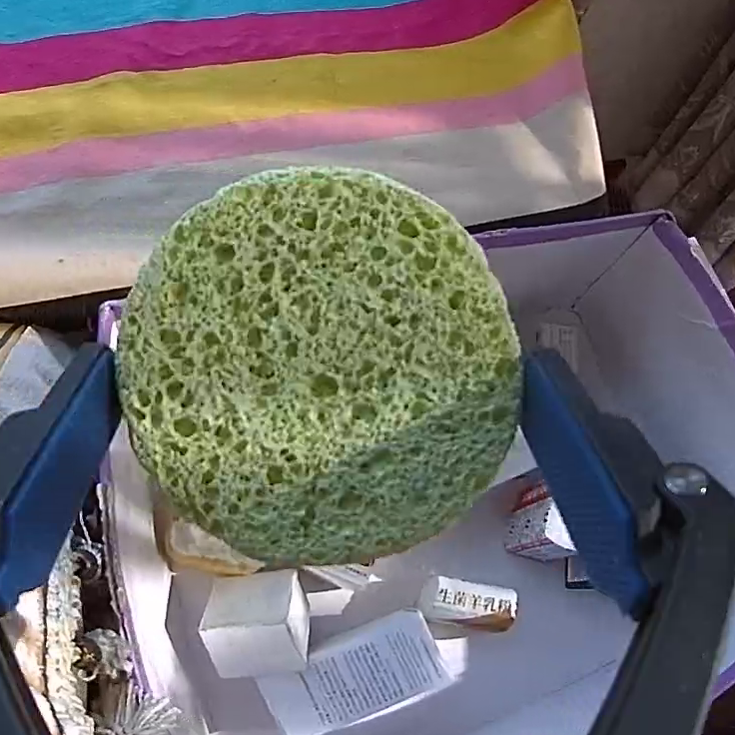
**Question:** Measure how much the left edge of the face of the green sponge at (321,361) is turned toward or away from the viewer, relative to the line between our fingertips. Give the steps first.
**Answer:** Normal (right, down, forward): (0.12, -0.08, -0.99)
Line between the fingertips: (1.00, -0.01, 0.08)
Result: 2 degrees toward the viewer

